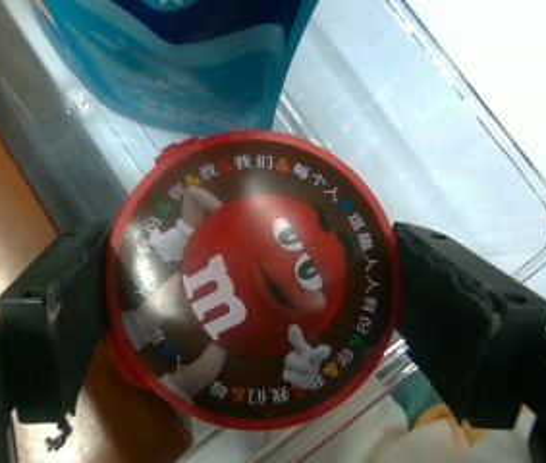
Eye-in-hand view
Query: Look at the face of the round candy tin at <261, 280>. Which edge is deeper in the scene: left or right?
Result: right
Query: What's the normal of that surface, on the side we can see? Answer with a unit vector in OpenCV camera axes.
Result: [0.19, -0.08, -0.98]
